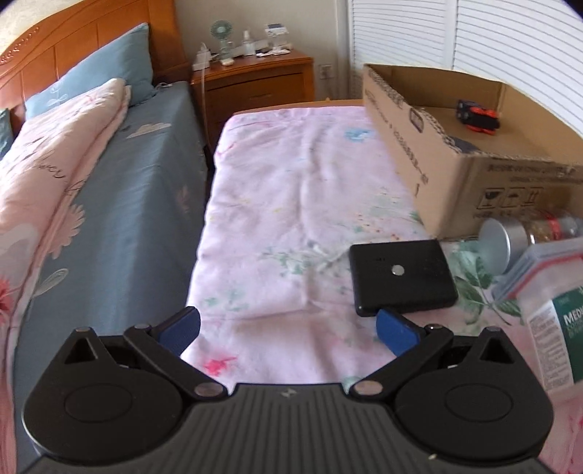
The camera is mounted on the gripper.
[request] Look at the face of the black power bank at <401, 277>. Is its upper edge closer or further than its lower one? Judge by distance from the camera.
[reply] further
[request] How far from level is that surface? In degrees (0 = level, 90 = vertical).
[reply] 1°
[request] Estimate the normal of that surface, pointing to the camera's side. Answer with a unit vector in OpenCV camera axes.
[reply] x=-0.11, y=-0.66, z=-0.74
